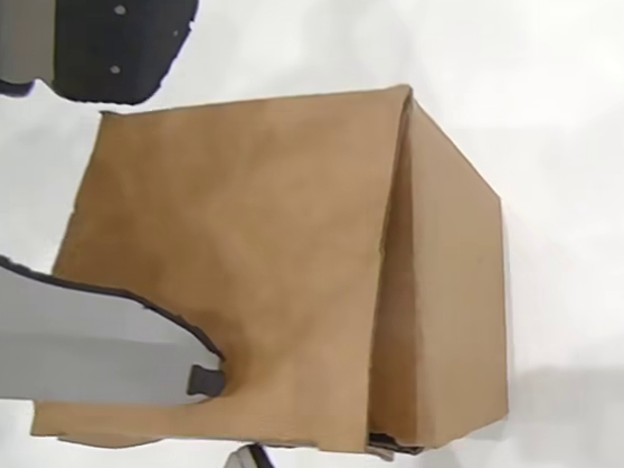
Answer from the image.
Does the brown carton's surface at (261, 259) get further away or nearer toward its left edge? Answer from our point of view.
further away
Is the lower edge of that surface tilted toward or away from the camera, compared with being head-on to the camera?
toward the camera
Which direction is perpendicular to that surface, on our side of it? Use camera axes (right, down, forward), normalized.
(-0.50, -0.42, -0.76)
